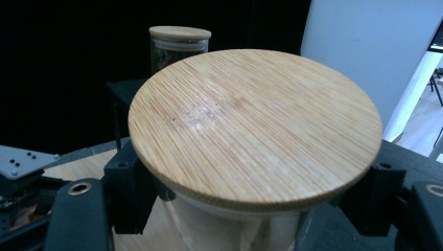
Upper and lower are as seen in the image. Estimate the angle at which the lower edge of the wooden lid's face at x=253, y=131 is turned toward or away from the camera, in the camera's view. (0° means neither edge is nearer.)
toward the camera by 47 deg

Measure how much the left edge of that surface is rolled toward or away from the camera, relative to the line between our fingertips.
away from the camera by 1 deg

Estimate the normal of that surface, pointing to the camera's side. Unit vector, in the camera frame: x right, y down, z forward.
(-0.01, -0.75, -0.67)

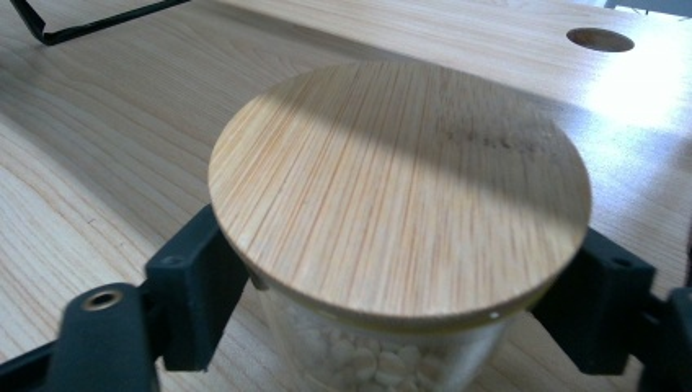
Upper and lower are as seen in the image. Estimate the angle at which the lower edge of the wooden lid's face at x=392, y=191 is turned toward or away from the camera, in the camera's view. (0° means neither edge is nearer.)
toward the camera by 42 deg

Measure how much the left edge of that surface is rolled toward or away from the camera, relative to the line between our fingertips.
away from the camera by 2 deg

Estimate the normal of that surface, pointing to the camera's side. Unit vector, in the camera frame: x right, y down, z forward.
(-0.02, -0.66, -0.75)

